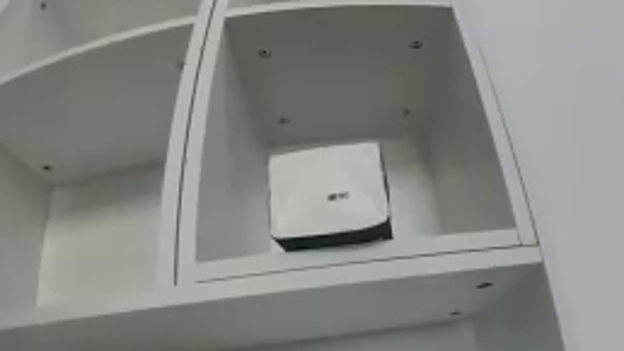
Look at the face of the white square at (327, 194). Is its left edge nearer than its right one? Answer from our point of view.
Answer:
no
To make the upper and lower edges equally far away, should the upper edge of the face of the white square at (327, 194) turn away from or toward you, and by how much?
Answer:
turn it toward me by 28°
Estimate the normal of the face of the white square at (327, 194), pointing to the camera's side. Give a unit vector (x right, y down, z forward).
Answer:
(-0.26, -0.50, -0.83)
